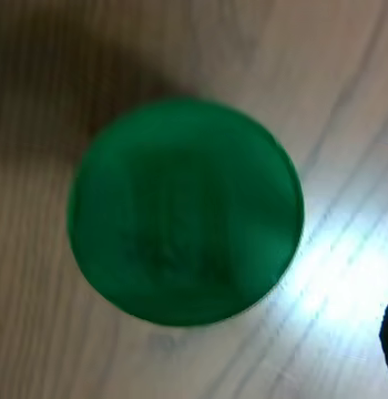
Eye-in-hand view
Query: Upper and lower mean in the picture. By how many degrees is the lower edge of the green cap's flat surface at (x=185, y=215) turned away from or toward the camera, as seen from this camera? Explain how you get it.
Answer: Normal (right, down, forward): [0.08, 0.18, -0.98]
Result: 13 degrees away from the camera
